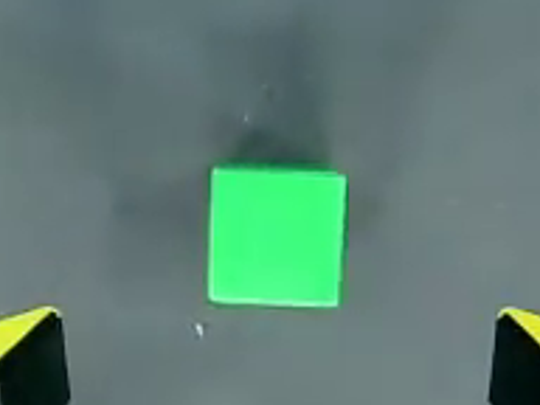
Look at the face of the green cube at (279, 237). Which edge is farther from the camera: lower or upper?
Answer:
Lower
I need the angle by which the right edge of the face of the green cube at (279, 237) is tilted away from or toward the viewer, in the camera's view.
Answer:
Toward by 1 degree
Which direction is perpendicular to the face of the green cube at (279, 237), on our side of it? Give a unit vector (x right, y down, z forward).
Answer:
(-0.03, 0.09, -1.00)
